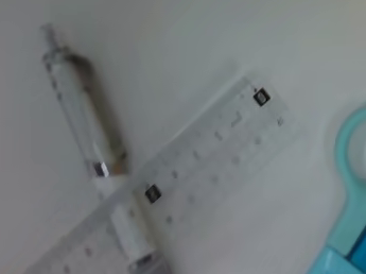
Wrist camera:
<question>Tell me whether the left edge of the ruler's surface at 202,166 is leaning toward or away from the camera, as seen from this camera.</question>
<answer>away from the camera</answer>
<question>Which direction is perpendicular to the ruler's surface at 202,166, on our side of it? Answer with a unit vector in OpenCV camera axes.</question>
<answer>(-0.37, -0.03, -0.93)</answer>
